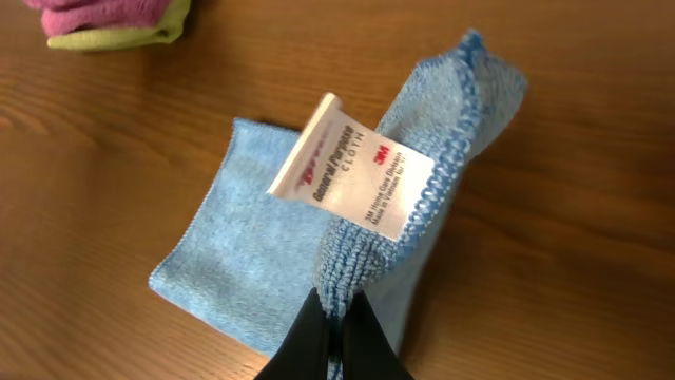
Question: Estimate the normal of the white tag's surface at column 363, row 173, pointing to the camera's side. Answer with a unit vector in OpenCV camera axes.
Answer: (0.01, 0.00, -1.00)

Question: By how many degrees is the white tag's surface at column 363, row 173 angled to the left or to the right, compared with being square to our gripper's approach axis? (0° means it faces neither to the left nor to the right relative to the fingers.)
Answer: 1 degree to the right

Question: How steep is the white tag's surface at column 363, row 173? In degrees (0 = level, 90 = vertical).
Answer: 24 degrees

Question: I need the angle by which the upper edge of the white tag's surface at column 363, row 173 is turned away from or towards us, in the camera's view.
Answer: 3 degrees away from us

